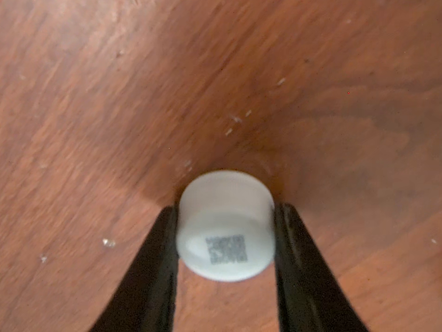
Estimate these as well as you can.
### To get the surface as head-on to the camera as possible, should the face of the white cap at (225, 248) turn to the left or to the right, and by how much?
Turn it 1° left

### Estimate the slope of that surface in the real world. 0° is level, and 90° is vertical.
7°

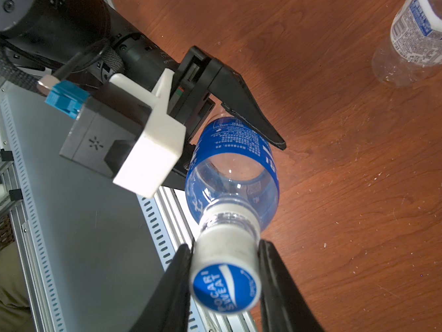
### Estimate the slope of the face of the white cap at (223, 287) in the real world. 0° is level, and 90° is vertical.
24°

